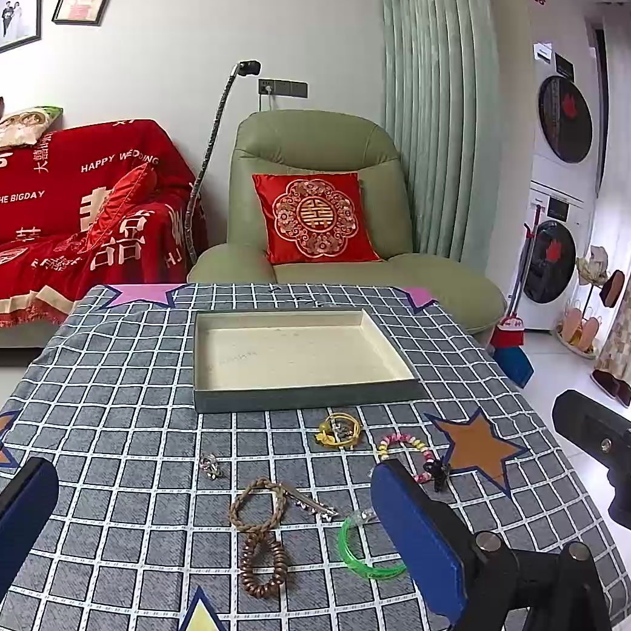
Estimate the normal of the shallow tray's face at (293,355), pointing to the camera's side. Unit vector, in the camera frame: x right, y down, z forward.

x=0.12, y=-0.89, z=-0.44

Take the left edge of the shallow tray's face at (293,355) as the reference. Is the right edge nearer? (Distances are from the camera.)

Nope.

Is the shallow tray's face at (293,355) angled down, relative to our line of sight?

Nope.

